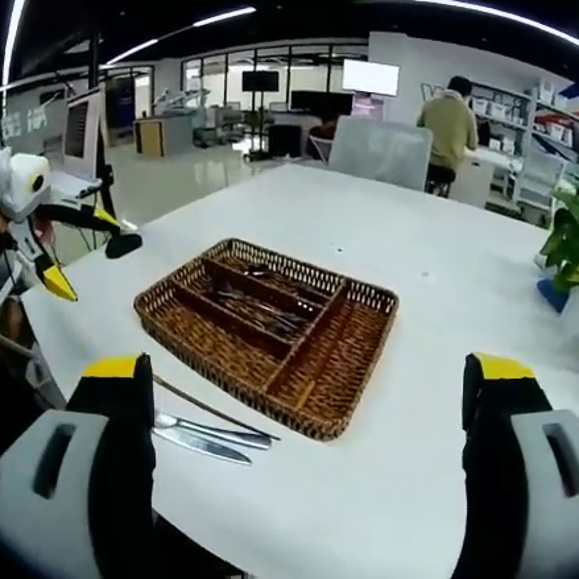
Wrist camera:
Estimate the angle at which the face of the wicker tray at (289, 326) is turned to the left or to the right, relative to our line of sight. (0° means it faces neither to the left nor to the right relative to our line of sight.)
To the right by 1°
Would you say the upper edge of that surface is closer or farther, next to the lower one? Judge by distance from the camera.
Farther
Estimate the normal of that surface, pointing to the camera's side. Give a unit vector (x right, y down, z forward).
x=0.02, y=-0.77, z=-0.64
